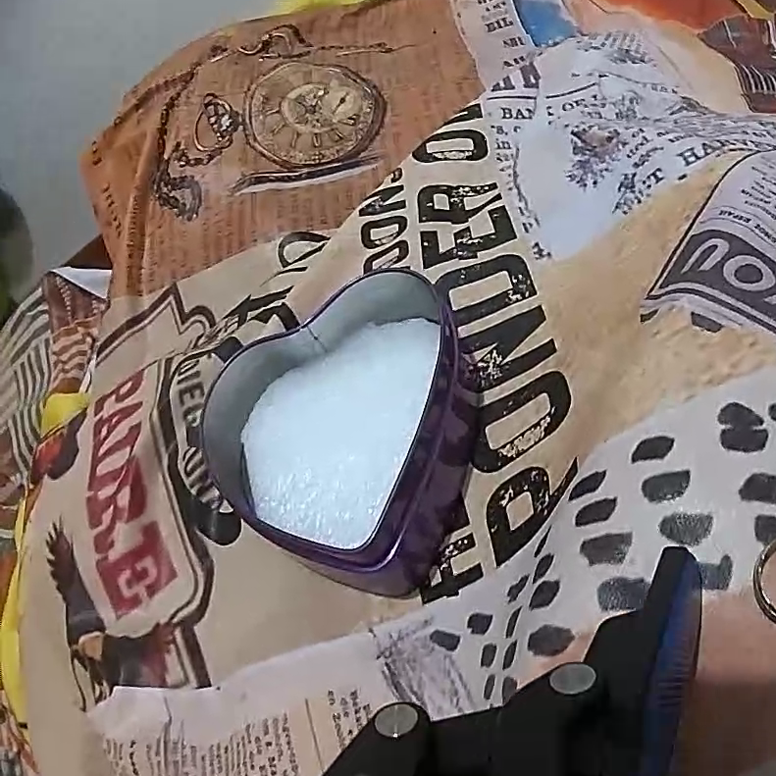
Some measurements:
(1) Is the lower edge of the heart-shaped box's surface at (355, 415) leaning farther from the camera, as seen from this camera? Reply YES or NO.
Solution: NO
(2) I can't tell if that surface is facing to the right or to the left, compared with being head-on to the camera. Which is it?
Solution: left
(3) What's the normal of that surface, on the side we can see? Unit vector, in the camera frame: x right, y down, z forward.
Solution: (-0.49, -0.52, -0.70)
